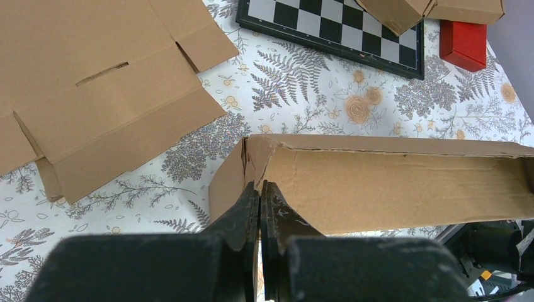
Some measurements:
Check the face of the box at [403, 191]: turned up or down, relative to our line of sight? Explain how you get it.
Normal (right, down, forward): x=0.26, y=-0.24, z=-0.93
Result: Up.
